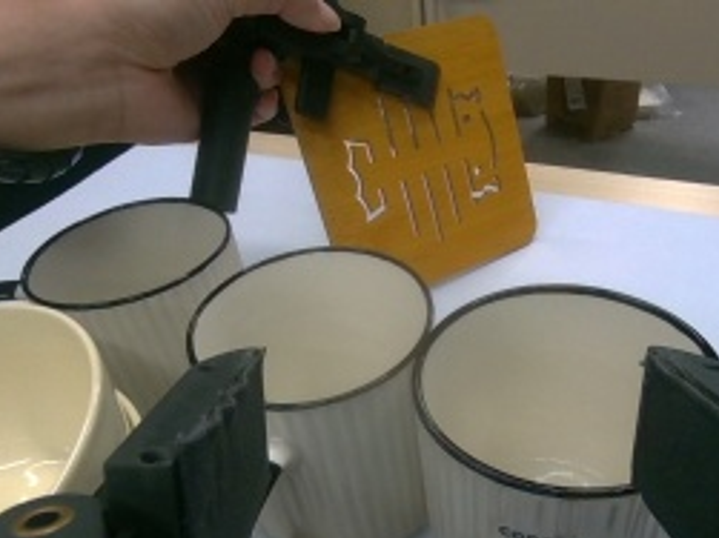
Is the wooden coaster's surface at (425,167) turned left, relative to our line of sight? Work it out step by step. Normal (right, down, forward): [0.41, 0.09, -0.91]
Result: No.
